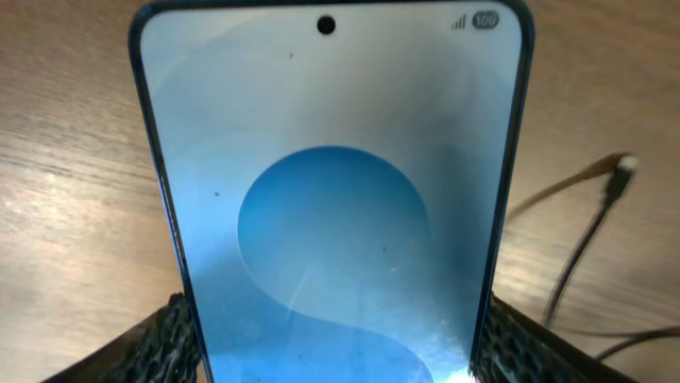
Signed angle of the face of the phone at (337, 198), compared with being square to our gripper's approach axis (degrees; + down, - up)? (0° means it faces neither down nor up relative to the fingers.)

-5

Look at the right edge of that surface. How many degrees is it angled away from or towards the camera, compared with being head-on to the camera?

2° towards the camera

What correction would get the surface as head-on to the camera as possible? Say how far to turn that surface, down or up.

turn it 22° up

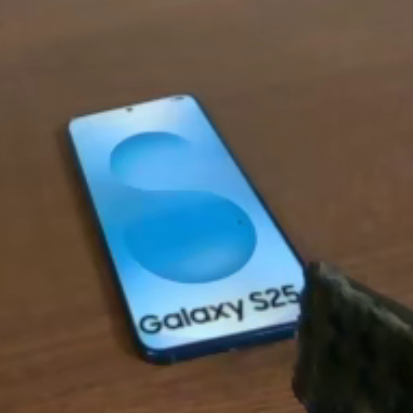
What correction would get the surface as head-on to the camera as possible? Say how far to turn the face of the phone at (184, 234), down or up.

turn it 44° down

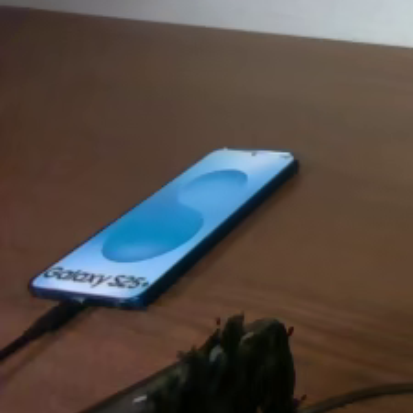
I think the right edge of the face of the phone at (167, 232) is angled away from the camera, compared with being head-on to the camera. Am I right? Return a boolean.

false

